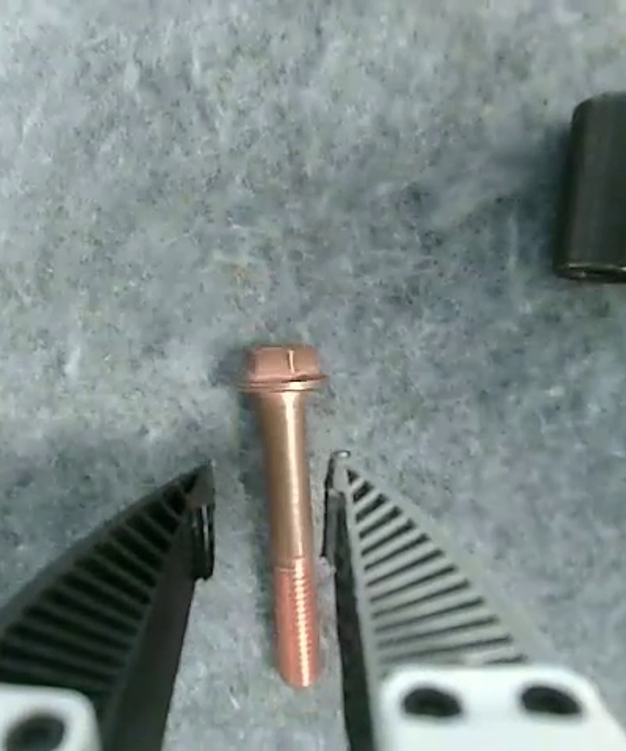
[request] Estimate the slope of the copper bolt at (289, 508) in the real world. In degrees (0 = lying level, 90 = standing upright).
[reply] 4°
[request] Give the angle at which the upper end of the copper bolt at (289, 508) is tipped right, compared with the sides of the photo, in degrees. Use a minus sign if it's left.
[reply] -3
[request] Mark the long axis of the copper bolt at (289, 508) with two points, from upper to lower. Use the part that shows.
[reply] (280, 346) and (299, 686)
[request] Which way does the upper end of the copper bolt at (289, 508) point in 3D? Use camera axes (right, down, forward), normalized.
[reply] x=-0.05, y=-1.00, z=-0.06
